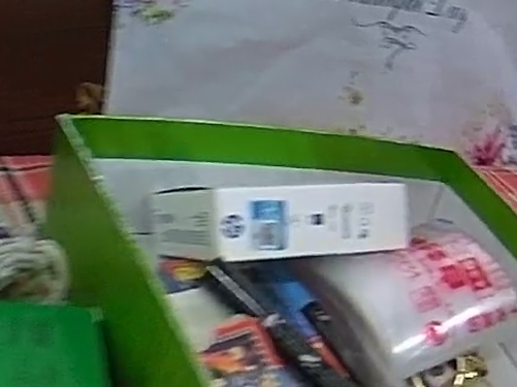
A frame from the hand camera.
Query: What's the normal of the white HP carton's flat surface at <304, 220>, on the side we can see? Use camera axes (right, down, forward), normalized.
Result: x=0.52, y=-0.06, z=-0.85
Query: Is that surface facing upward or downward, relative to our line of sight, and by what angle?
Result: Upward by 2 deg.
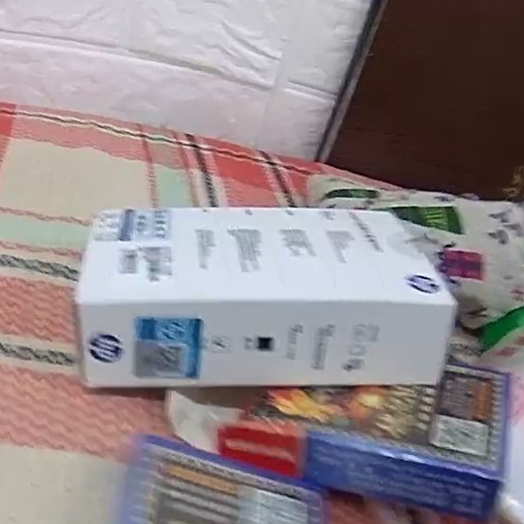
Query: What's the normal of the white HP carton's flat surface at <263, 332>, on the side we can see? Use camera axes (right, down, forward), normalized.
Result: x=0.12, y=0.40, z=-0.91
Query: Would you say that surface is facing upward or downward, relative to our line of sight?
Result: Downward.
